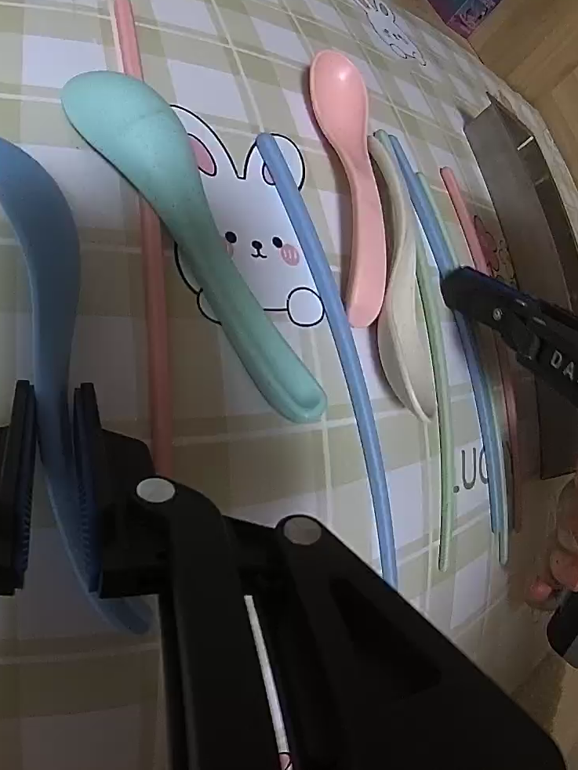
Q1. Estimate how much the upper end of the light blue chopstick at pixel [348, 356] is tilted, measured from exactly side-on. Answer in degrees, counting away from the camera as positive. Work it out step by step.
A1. Ends: upper [261, 132]; lower [391, 589]
Axis, lower to upper (right, down, forward): [-0.29, -0.96, -0.02]
Result: -1

